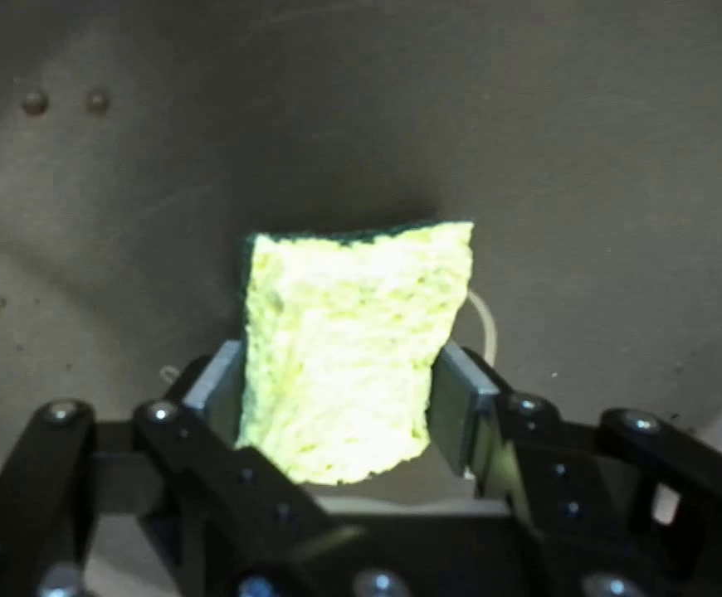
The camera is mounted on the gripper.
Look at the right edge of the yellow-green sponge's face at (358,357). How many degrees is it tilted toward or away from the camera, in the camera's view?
26° away

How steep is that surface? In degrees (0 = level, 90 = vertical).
11°

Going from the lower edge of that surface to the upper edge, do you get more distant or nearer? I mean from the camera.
Nearer

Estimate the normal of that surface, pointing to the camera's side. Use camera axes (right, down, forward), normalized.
x=0.40, y=0.36, z=-0.85

